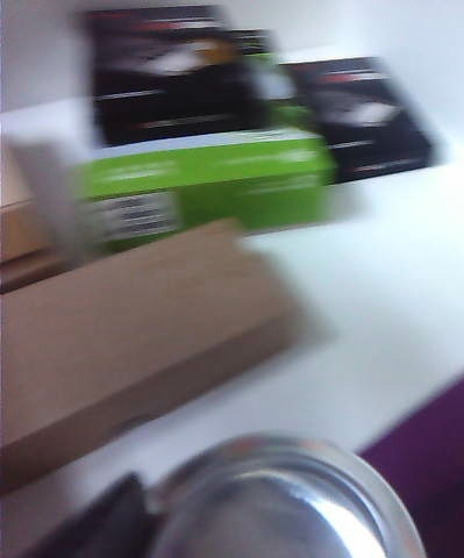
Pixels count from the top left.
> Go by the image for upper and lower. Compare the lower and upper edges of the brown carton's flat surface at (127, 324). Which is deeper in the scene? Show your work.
Normal (right, down, forward): [-0.03, -0.63, -0.77]
Result: upper
